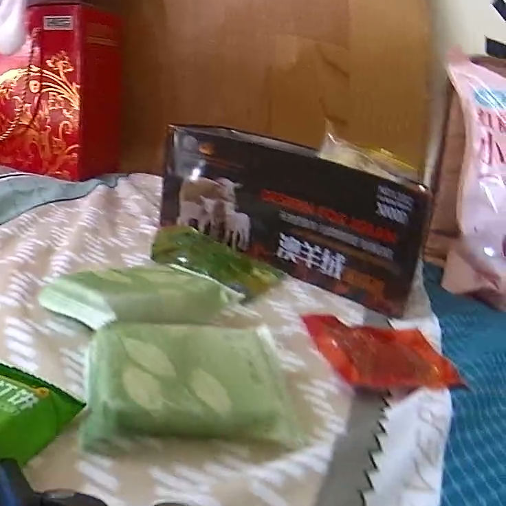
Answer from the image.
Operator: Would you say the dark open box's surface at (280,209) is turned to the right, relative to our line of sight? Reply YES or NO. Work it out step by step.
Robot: Normal (right, down, forward): x=-0.32, y=0.17, z=-0.93
Result: NO
